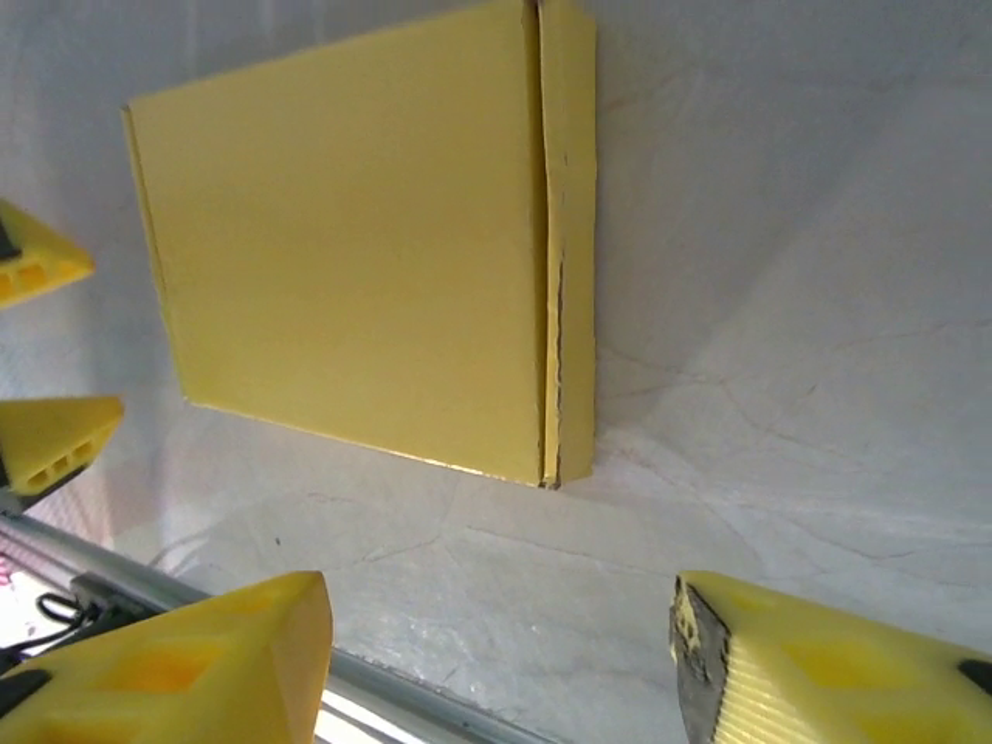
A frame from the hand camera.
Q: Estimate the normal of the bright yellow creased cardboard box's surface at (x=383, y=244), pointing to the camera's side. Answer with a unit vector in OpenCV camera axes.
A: [-0.55, 0.27, -0.79]
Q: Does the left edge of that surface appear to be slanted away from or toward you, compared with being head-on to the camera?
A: away
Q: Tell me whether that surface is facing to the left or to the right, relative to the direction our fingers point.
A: left
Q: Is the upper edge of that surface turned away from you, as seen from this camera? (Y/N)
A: N
